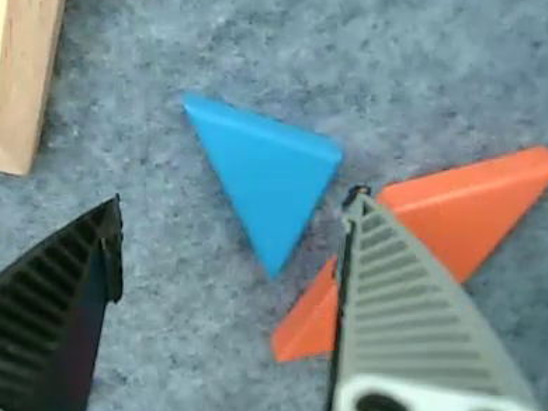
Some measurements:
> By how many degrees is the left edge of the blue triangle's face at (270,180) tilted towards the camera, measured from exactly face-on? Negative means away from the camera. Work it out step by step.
Normal (right, down, forward): [0.09, 0.47, -0.88]
Result: 6
